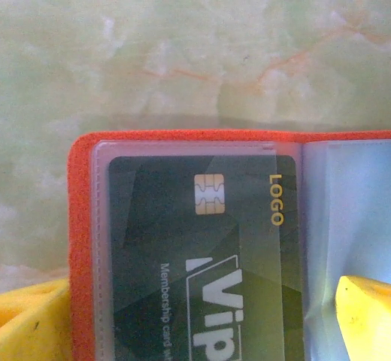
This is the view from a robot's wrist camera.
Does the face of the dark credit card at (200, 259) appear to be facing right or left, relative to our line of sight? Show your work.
Normal (right, down, forward): (0.17, -0.05, -0.98)
Result: right
